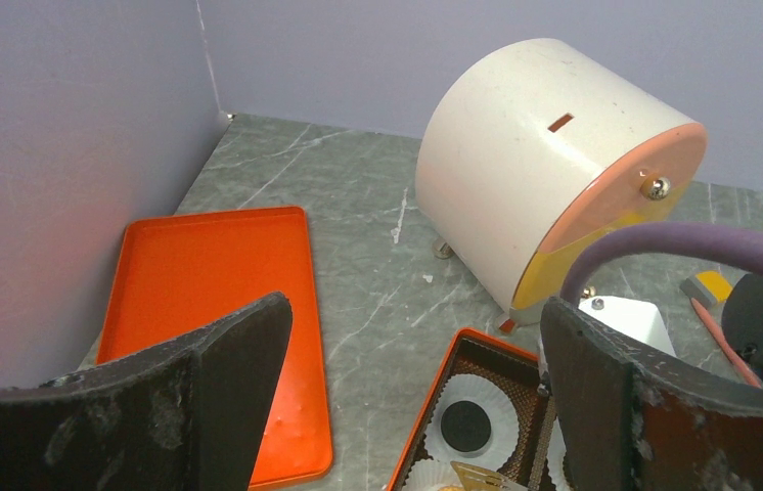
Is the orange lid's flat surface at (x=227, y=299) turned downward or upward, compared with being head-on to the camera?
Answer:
Upward
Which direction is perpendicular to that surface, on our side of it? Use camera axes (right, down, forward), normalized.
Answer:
x=0.03, y=-0.64, z=-0.77
